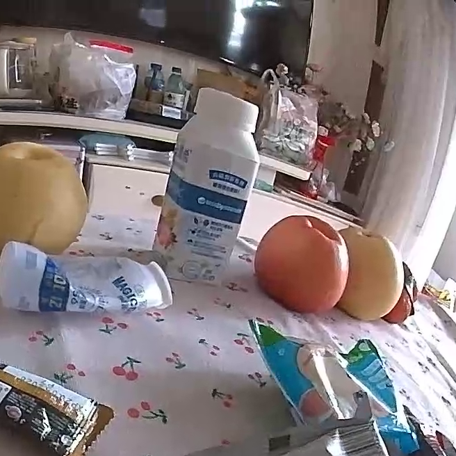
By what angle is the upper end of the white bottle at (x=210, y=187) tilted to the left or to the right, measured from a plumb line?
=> 0 deg.
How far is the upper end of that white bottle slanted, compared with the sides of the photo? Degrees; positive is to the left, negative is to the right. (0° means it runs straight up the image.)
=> -13
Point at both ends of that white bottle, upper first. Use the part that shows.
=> (x=229, y=94) and (x=186, y=281)
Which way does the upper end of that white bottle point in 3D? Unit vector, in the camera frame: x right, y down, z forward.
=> (0.31, -0.93, -0.18)
